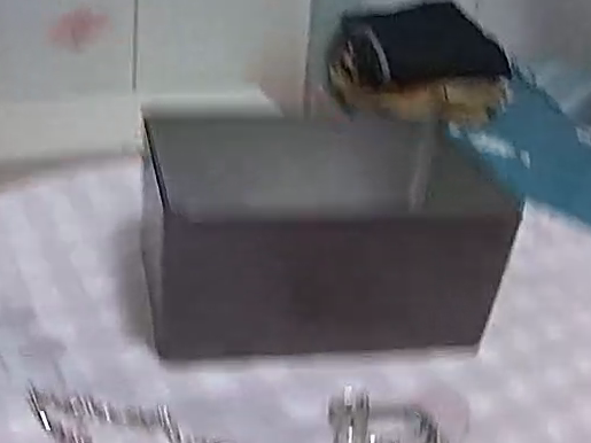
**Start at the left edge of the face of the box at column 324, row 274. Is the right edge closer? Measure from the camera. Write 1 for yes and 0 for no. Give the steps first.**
Normal (right, down, forward): x=0.25, y=0.51, z=-0.83
Result: 0

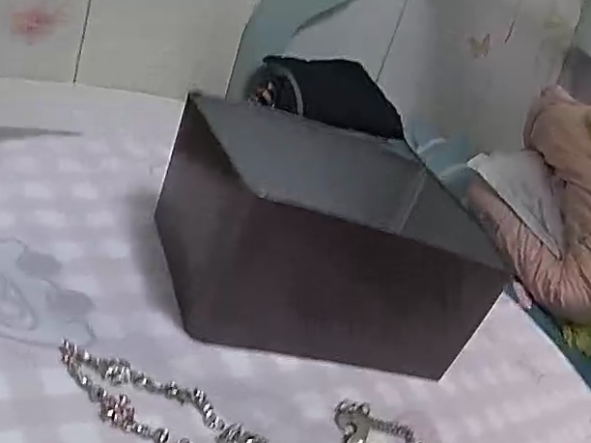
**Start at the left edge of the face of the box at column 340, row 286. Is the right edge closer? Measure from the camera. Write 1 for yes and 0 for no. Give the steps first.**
Normal (right, down, forward): x=0.31, y=0.55, z=-0.78
Result: 0

